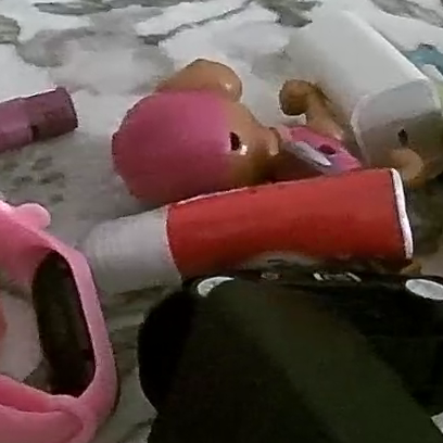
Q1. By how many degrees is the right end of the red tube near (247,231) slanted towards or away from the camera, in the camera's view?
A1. towards the camera by 15 deg

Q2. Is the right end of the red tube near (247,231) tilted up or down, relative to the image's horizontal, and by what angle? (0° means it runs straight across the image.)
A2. up by 11 deg

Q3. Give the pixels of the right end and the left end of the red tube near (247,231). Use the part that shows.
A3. (407,207) and (87,267)

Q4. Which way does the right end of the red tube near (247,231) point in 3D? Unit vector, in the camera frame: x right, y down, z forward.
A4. [0.94, -0.22, -0.27]

